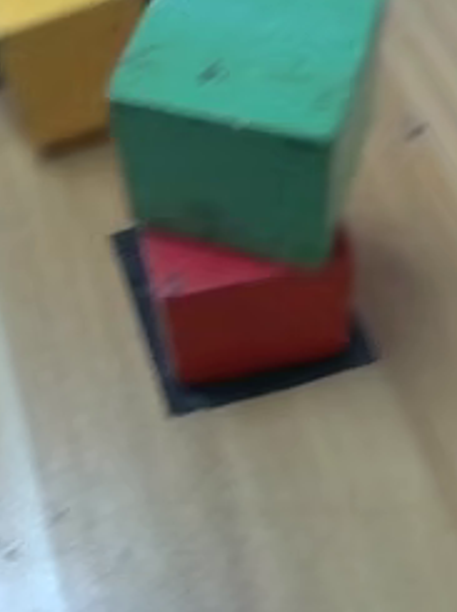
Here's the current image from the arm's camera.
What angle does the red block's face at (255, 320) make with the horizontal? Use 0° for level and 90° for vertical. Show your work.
Normal (right, down, forward): (0.20, 0.81, -0.55)
Up: (-0.02, -0.52, -0.86)
Result: 87 degrees
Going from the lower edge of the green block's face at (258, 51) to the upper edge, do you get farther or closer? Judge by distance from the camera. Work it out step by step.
Normal (right, down, forward): (-0.01, -0.50, -0.87)
Result: Farther
